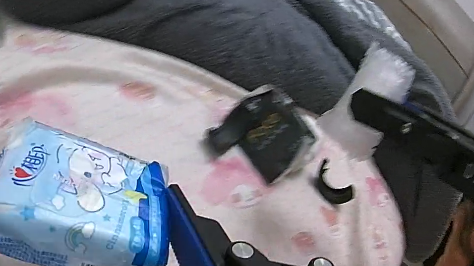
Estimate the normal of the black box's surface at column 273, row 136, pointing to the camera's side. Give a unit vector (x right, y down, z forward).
x=-0.25, y=-0.20, z=-0.95
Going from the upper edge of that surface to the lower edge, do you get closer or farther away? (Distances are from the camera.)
closer
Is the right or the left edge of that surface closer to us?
right
